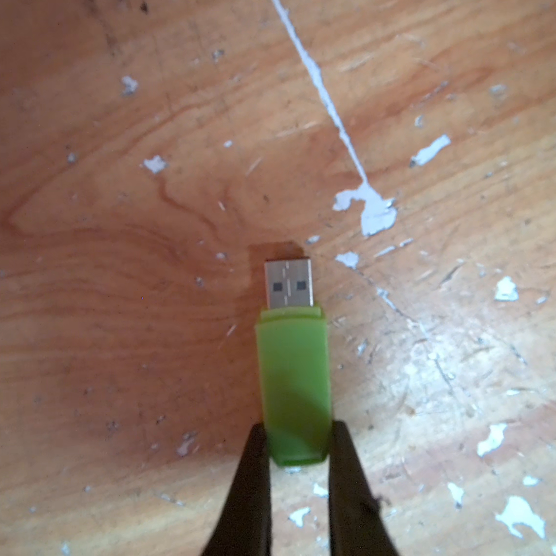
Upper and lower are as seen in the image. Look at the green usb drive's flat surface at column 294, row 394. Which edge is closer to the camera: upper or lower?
the upper edge
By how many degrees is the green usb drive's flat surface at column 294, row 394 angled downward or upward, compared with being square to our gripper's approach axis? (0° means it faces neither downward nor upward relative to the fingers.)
upward by 20 deg
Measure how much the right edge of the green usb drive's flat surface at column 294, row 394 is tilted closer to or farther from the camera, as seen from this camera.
0 deg
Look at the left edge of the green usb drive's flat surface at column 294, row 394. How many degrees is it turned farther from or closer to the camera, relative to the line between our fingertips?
closer to the camera by 1 deg
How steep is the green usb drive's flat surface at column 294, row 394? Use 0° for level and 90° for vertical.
4 deg
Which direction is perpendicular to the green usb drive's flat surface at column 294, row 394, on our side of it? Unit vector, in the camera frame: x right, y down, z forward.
[-0.06, 0.19, -0.98]
